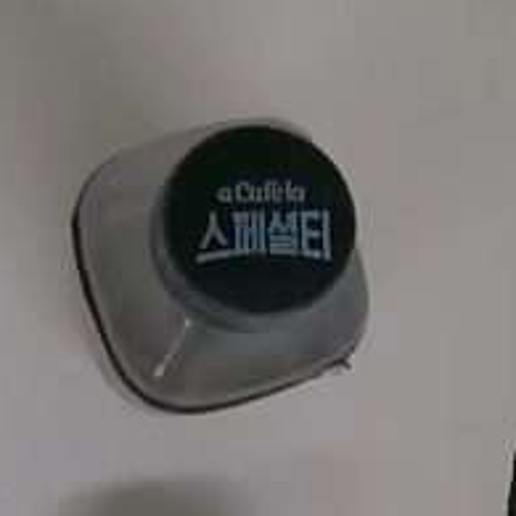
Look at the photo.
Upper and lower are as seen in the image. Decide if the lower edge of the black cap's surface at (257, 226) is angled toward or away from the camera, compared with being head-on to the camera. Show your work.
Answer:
Normal (right, down, forward): x=0.17, y=-0.17, z=-0.97
Result: toward the camera
